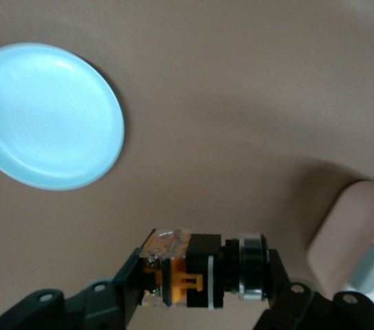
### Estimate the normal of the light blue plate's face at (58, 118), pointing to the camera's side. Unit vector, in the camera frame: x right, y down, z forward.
[0.03, 0.33, -0.95]

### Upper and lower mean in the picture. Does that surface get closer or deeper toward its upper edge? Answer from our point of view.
Closer.

